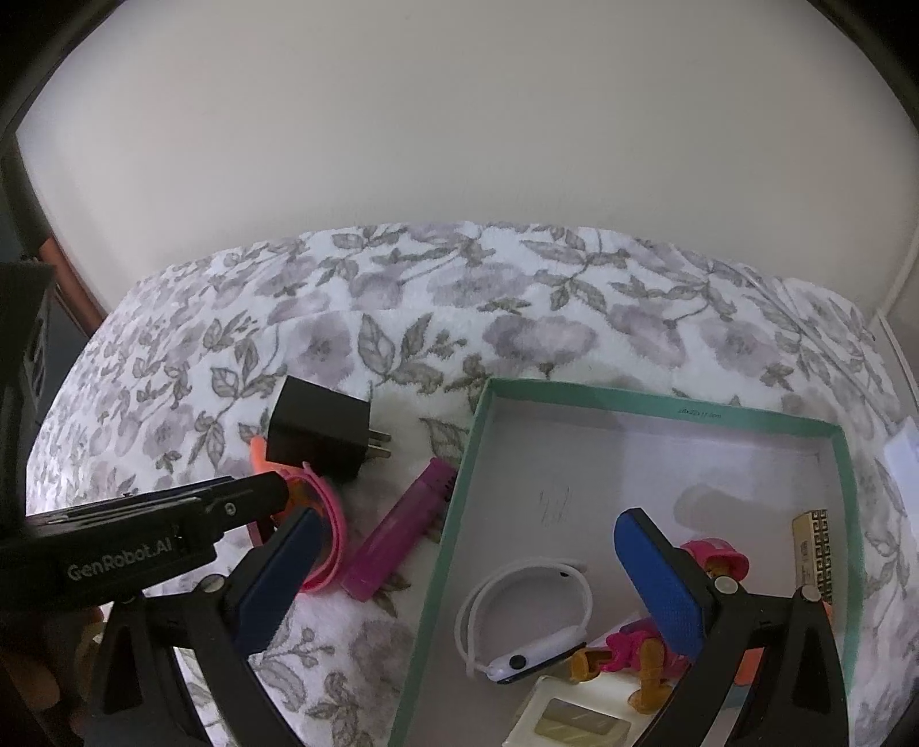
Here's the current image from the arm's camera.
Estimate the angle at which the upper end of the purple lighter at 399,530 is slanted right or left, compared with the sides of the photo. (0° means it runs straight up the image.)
Right by 38°
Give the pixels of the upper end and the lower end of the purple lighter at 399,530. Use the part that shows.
450,465 and 348,594
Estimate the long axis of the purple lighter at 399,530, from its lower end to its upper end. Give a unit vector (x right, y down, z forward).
x=0.59, y=-0.70, z=0.39
